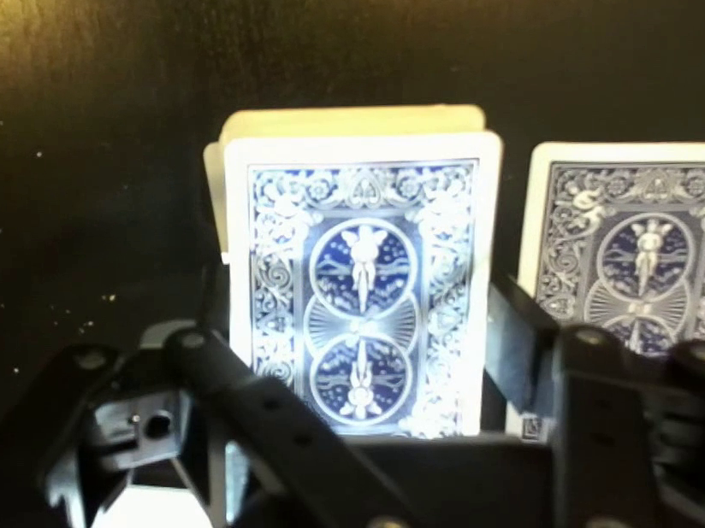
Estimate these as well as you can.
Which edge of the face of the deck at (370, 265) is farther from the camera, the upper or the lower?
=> The lower edge.
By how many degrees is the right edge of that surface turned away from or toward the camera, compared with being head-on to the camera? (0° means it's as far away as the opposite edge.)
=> 7° away from the camera.
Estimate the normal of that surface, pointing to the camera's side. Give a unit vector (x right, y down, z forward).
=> x=0.09, y=0.28, z=-0.95
